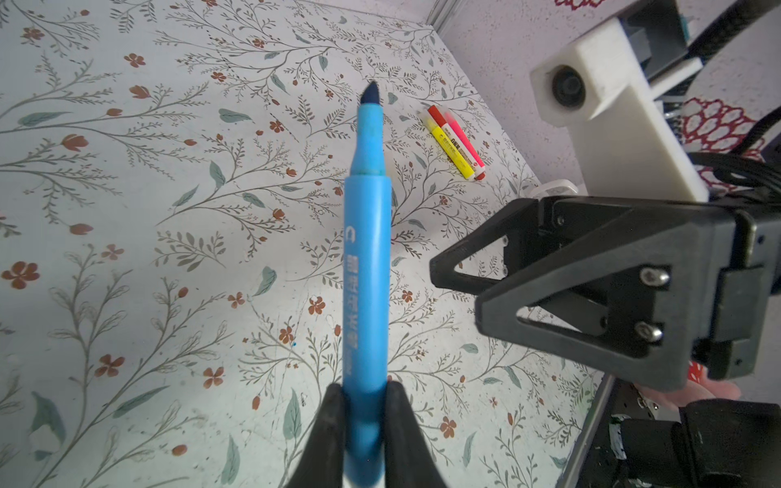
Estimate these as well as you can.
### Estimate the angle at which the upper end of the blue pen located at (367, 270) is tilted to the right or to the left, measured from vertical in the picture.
right by 1 degree

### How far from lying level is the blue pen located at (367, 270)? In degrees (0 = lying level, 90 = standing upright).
28 degrees

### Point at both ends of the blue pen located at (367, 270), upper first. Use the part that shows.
(369, 81) and (363, 487)

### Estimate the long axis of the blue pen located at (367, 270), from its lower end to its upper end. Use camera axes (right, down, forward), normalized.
x=0.02, y=-1.00, z=-0.07

